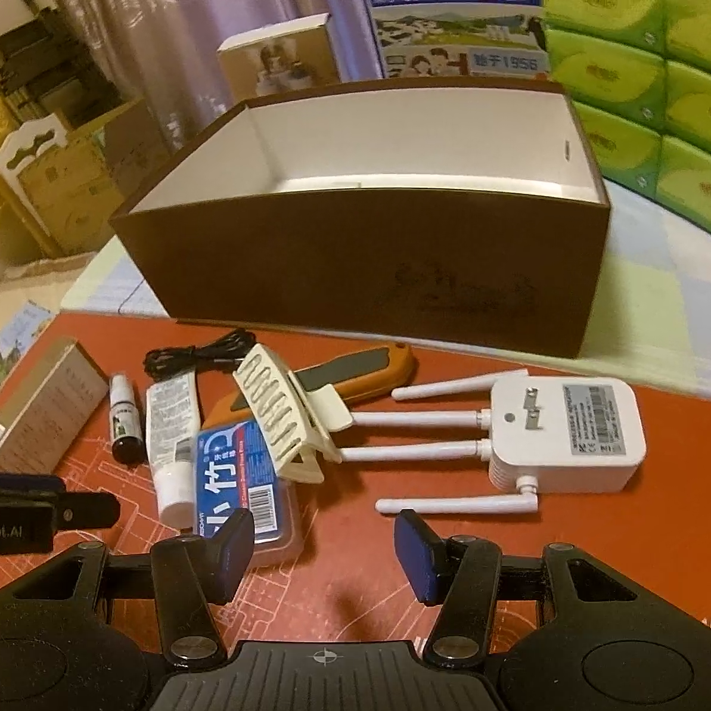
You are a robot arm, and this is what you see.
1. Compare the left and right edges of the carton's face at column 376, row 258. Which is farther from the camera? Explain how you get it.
Normal (right, down, forward): [-0.28, 0.77, -0.57]
Result: Left.
